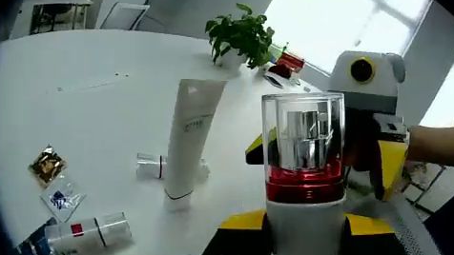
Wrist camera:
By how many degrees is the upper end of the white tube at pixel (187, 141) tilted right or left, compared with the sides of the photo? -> 13° right.
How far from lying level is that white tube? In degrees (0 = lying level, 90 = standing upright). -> 87°.
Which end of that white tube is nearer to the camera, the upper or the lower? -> The upper end.
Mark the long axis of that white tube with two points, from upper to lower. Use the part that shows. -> (206, 74) and (176, 210)
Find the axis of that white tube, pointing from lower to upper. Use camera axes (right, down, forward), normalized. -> x=0.31, y=-0.84, z=-0.44
